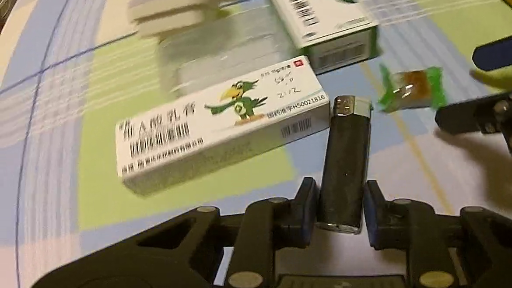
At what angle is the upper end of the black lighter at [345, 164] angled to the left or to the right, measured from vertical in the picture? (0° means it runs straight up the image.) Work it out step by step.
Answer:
Ends: upper [351, 95]; lower [338, 232]
Result: right by 5°
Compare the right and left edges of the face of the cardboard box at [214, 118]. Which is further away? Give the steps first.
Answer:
Normal (right, down, forward): x=-0.18, y=-0.44, z=-0.88
Result: left
